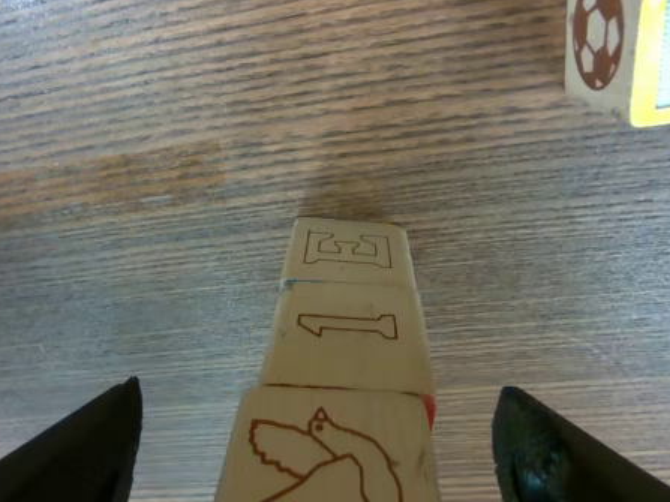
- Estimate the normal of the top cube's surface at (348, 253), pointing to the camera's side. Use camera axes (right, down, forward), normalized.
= [0.09, -0.86, -0.51]
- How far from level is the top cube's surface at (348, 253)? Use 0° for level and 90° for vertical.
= 90°.
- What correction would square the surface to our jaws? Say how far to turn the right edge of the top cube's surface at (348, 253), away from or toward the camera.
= Turn it toward the camera by 4°.
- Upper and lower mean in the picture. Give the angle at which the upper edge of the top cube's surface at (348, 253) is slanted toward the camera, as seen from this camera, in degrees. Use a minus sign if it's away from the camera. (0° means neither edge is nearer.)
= -59
